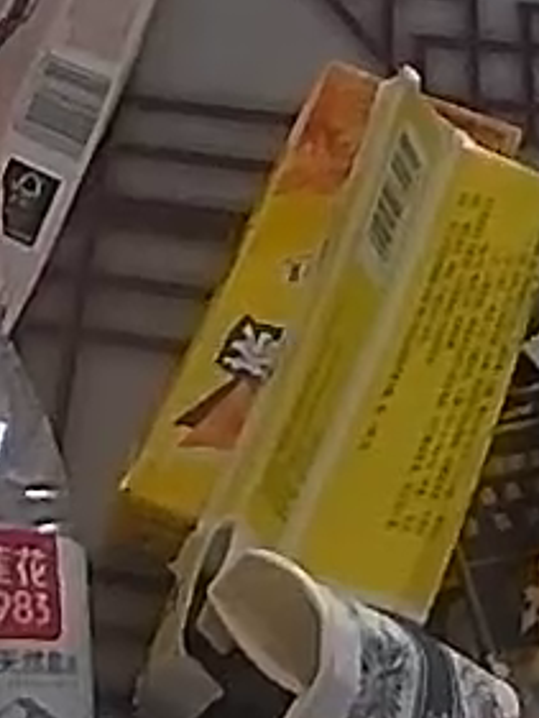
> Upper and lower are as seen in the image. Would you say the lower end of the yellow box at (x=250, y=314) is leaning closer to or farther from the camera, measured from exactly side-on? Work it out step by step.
Ends: lower (x=134, y=559); upper (x=356, y=63)
Axis, upper to lower (right, down, forward): (-0.34, 0.83, -0.43)
Result: Closer
